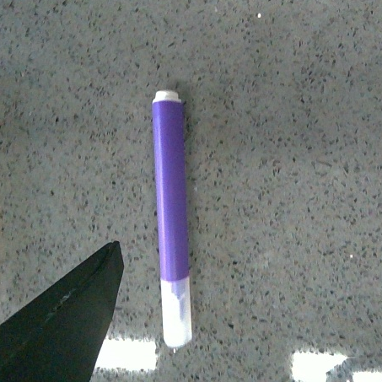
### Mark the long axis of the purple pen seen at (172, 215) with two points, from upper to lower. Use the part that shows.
(166, 90) and (179, 347)

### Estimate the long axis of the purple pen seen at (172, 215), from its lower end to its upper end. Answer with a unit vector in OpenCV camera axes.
x=-0.05, y=-1.00, z=-0.04

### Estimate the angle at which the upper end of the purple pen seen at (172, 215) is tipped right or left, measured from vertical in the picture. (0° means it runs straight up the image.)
3° left

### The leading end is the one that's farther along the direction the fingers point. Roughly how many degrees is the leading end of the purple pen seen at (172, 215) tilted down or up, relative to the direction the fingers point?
61° up

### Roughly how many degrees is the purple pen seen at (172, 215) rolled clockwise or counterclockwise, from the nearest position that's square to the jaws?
4° counterclockwise

